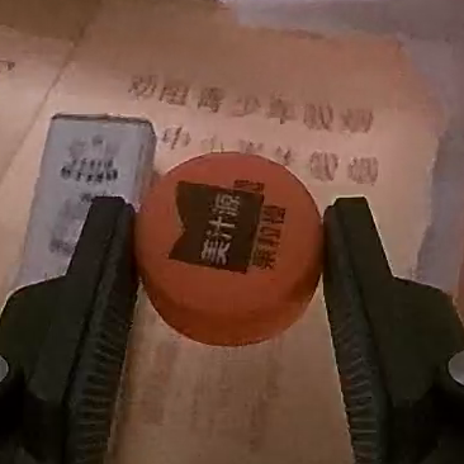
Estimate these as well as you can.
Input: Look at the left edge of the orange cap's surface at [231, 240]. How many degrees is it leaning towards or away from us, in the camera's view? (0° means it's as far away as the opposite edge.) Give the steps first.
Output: Normal (right, down, forward): x=-0.04, y=-0.43, z=-0.90
Result: 3° away
